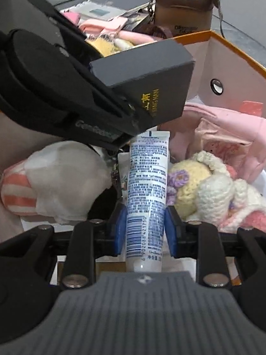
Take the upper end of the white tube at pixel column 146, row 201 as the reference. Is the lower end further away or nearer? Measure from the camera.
nearer

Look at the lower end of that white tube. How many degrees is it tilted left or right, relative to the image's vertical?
left by 4 degrees

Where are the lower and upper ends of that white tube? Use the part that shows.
column 140, row 272 and column 151, row 130

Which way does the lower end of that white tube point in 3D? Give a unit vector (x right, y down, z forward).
[-0.10, 0.93, -0.35]

